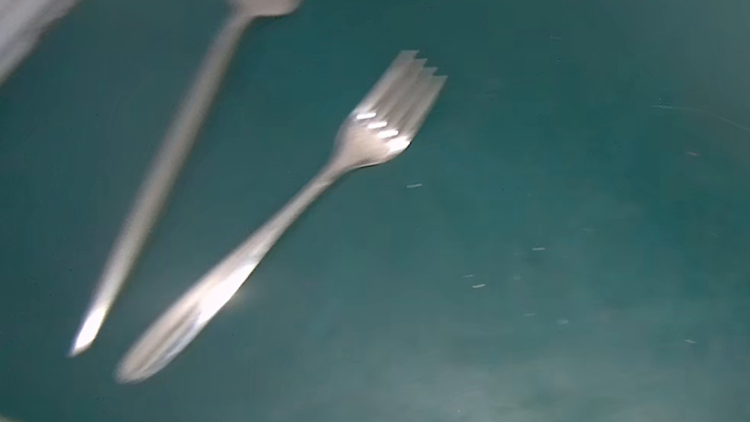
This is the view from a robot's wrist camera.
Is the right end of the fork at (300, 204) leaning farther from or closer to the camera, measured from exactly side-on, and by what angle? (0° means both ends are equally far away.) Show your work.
Ends: right (437, 70); left (120, 382)
Axis, left to right (right, down, forward): x=0.65, y=-0.76, z=-0.09
Result: Closer to the camera by 9°.
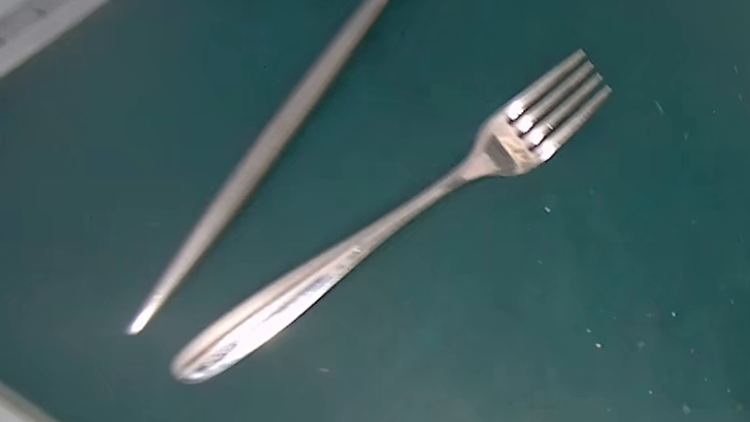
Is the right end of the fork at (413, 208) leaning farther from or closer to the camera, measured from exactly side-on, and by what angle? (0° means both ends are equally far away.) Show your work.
Ends: right (602, 76); left (174, 376)
Axis, left to right (right, down, forward): x=0.79, y=-0.61, z=-0.04
Result: Closer to the camera by 1°.
